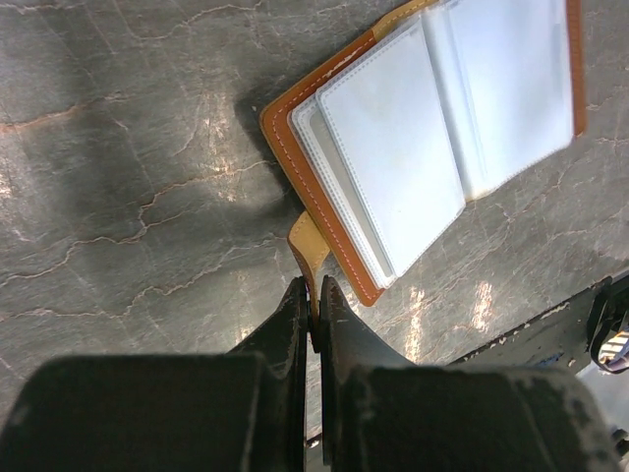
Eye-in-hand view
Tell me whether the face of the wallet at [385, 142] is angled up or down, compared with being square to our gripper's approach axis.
Up
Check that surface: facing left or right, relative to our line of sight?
Right
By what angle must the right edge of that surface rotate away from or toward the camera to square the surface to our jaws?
Turn it 32 degrees toward the camera
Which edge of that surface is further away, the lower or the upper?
The lower edge
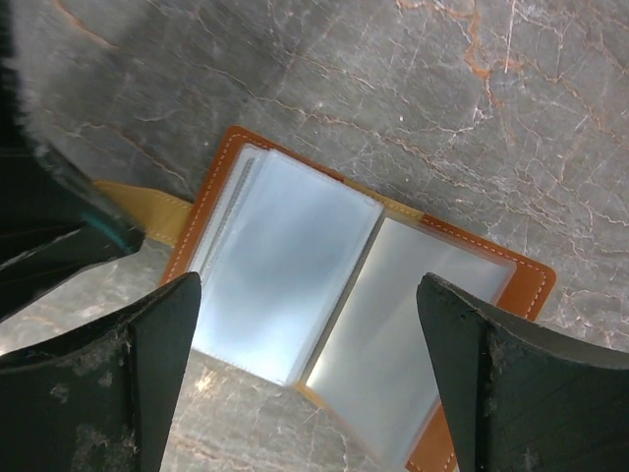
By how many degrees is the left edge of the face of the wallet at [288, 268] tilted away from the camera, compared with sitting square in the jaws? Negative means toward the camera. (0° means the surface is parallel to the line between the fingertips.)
-6
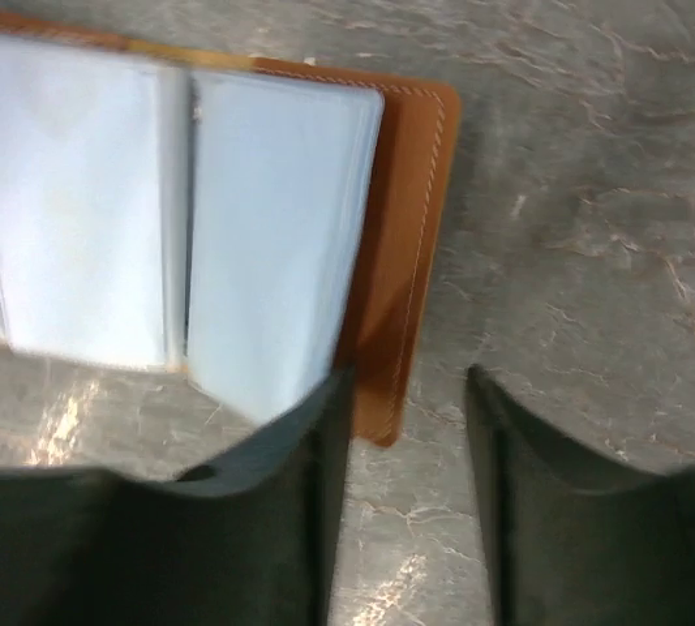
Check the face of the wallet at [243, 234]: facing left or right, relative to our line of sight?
Left
